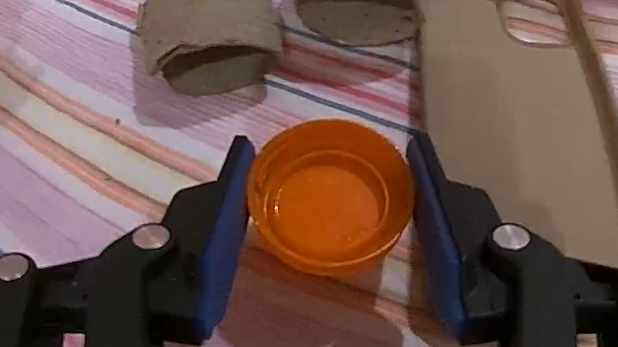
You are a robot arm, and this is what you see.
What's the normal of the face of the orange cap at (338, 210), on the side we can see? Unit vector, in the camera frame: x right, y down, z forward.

(-0.05, -0.45, -0.89)

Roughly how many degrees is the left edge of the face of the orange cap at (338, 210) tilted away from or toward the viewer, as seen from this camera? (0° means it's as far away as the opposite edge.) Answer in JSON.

{"direction": "none", "degrees": 0}

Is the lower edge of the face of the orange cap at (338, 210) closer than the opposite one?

Yes.

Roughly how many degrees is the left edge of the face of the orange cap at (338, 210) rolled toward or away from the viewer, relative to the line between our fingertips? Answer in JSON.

{"direction": "away", "degrees": 1}

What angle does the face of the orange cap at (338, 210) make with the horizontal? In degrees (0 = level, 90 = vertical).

2°.

